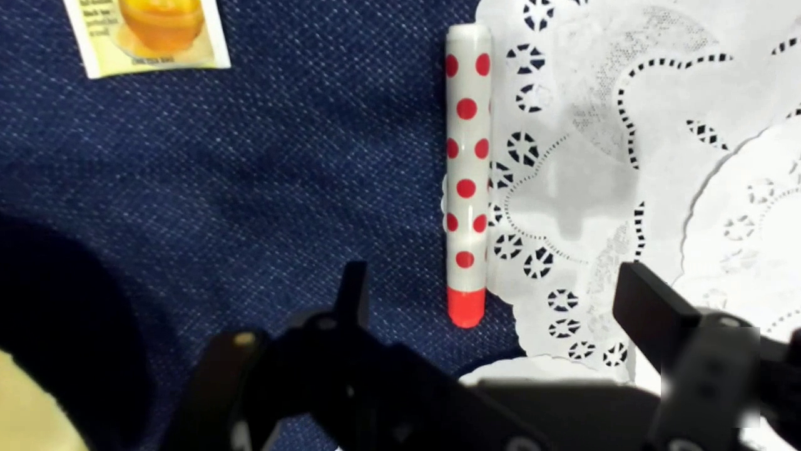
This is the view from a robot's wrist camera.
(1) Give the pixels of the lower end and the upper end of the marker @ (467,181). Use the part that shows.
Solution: (464,327) and (471,24)
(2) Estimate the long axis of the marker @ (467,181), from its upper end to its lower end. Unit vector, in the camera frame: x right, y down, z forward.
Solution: x=0.03, y=0.93, z=0.36
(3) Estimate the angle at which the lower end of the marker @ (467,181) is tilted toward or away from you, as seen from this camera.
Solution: away from me by 18°
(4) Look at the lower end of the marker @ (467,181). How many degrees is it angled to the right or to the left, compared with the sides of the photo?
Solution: to the left by 1°
